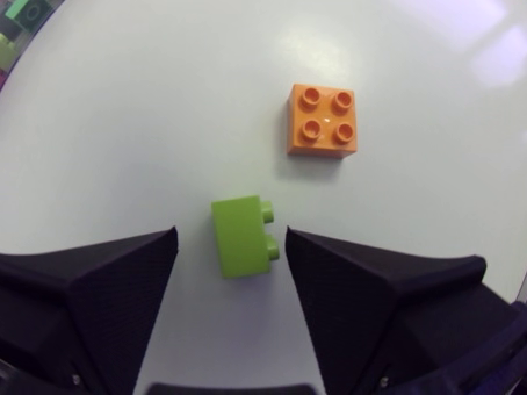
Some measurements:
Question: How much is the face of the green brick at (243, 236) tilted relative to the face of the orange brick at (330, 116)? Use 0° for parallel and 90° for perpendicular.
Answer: 1 deg.

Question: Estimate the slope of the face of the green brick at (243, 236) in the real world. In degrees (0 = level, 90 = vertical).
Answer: 1 deg.

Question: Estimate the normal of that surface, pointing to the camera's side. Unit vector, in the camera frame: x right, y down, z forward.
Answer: [0.08, -0.01, -1.00]

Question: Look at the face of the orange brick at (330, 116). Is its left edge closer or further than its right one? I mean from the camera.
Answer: Closer.

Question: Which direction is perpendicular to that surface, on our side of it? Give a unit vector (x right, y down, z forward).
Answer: [0.07, -0.02, -1.00]

